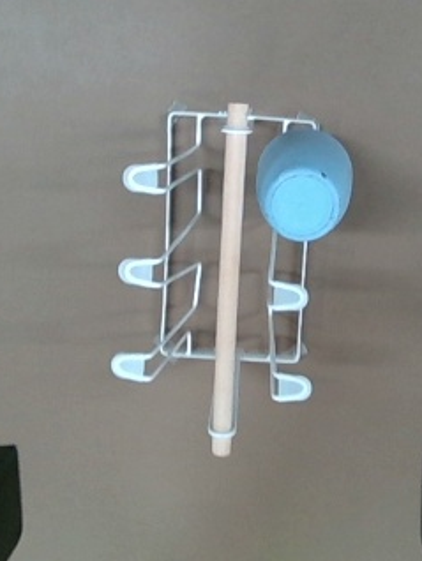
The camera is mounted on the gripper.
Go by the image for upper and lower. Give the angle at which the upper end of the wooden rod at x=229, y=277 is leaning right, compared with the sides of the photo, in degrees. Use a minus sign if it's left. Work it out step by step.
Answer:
Ends: upper x=237, y=103; lower x=221, y=456
Result: 3
